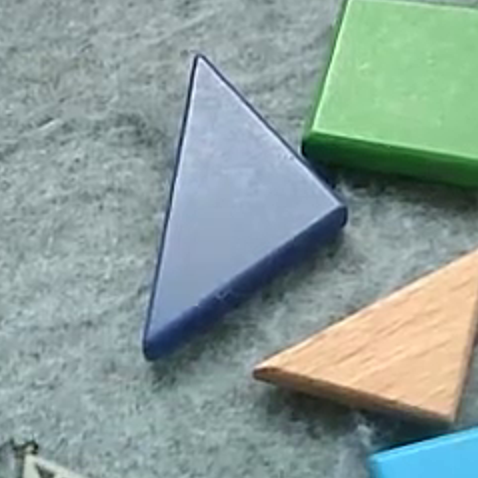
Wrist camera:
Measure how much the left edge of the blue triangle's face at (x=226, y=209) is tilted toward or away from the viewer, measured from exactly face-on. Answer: 5 deg away
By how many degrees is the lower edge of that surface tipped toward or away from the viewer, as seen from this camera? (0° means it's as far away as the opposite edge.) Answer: 27 deg toward
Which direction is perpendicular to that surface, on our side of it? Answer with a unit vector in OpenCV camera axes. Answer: x=-0.06, y=-0.43, z=-0.90
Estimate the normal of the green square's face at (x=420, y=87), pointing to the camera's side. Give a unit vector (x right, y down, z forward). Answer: x=-0.07, y=-0.42, z=-0.90
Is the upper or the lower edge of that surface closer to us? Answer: Lower
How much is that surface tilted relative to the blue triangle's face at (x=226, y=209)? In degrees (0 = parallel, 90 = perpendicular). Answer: 1 deg
